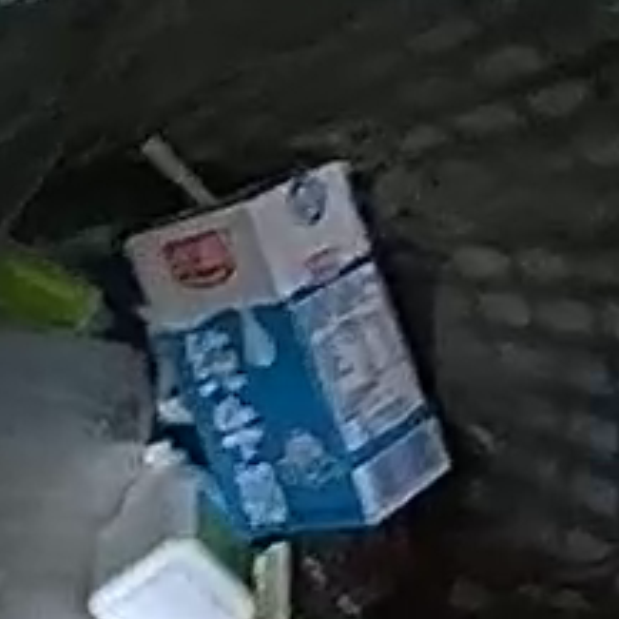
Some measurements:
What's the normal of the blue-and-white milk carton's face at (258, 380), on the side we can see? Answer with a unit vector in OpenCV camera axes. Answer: [-0.36, 0.20, -0.91]
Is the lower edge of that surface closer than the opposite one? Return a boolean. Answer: False
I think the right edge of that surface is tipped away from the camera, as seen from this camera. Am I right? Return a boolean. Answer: False
